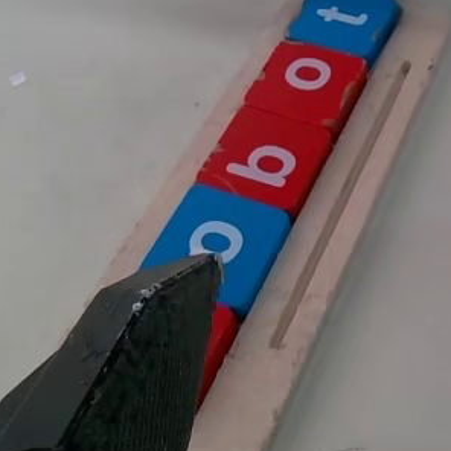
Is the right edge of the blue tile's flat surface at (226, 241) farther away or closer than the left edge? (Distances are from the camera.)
Closer
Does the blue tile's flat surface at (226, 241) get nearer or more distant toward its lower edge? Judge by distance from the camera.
Nearer
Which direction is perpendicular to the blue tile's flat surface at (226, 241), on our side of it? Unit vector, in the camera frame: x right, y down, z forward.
x=-0.16, y=-0.53, z=-0.83
